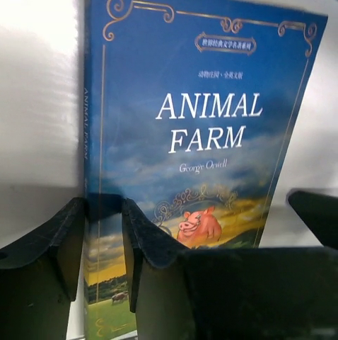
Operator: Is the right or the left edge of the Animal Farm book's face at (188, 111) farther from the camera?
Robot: The right edge.
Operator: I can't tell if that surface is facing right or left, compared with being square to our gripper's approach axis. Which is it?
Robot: Right.
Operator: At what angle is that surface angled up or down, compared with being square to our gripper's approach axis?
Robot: 26° up.
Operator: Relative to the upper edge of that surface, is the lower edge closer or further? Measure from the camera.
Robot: Further.
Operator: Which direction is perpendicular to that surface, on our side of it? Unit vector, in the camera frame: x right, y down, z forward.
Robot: (0.54, 0.38, -0.75)
